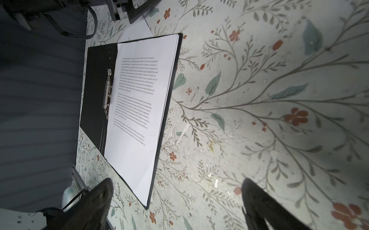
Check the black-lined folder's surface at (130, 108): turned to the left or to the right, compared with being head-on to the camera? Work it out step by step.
Normal (right, down, forward): (-0.60, -0.02, -0.80)
Result: Left.
